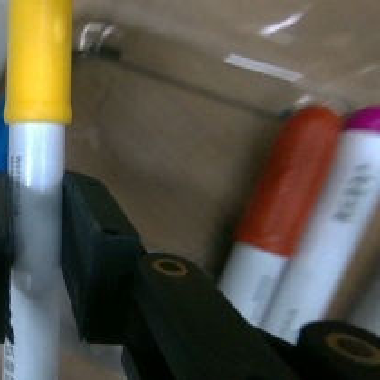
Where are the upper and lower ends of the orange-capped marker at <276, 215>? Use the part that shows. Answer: <321, 106> and <234, 315>
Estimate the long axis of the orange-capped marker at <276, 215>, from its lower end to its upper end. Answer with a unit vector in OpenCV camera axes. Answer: (0.34, -0.94, 0.07)
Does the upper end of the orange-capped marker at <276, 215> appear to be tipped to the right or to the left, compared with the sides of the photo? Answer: To the right
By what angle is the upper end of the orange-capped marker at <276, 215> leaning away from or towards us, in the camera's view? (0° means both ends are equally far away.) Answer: Away from us by 4°
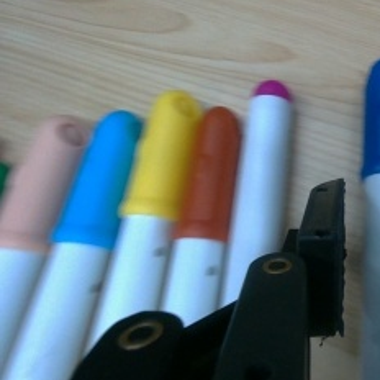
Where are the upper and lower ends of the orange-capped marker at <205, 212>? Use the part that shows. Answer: <224, 108> and <185, 323>
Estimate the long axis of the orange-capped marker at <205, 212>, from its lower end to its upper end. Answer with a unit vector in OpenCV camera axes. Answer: (0.18, -0.93, 0.31)
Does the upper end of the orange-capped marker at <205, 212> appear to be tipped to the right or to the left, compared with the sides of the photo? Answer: To the right
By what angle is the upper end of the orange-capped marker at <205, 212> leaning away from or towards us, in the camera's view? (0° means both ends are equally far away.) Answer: Away from us by 16°
